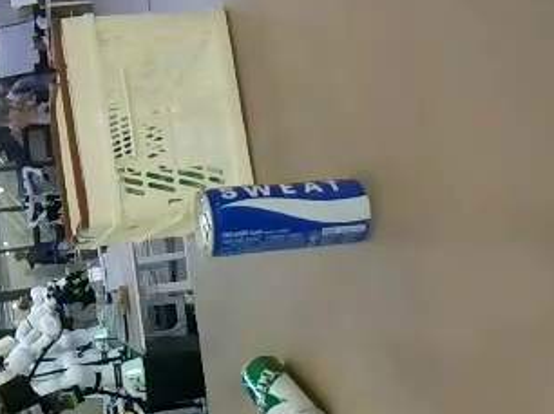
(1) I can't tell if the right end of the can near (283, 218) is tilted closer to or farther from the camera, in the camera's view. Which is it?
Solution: farther
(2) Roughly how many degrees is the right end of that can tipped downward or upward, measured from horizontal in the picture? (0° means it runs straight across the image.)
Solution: up by 5°
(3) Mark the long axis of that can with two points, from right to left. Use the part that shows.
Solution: (370, 211) and (196, 226)
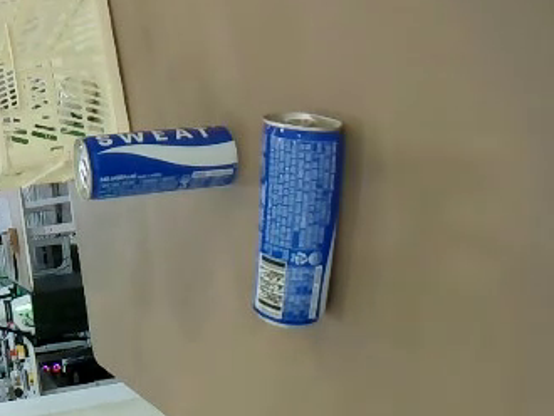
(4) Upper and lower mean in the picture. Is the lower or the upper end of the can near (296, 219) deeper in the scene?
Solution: lower
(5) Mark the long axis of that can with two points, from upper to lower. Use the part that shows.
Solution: (302, 112) and (284, 325)
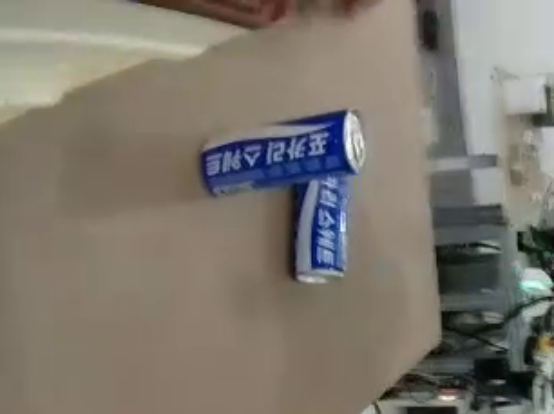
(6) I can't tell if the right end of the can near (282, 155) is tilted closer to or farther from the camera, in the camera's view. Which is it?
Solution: closer
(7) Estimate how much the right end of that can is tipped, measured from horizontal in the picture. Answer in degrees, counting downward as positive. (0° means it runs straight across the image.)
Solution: -11
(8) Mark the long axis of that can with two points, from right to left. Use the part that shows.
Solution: (364, 141) and (201, 172)
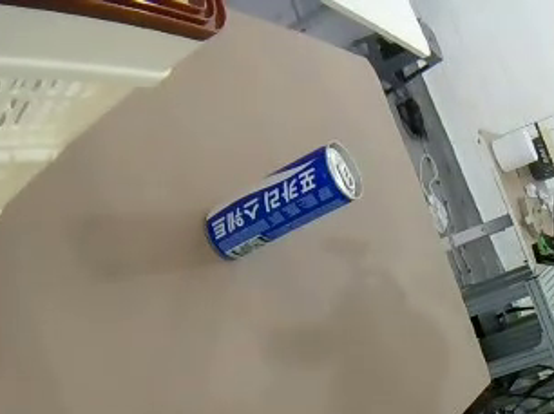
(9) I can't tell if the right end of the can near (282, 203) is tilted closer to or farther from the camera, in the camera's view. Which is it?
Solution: closer
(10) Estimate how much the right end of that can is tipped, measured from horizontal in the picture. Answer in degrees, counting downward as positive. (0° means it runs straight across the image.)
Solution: -27
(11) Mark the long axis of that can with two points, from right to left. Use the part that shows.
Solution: (355, 167) and (209, 242)
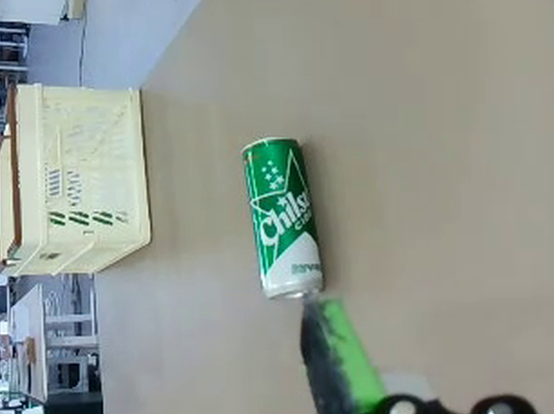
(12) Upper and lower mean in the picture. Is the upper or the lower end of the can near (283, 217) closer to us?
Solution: lower
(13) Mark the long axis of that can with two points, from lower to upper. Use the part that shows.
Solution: (298, 296) and (266, 139)
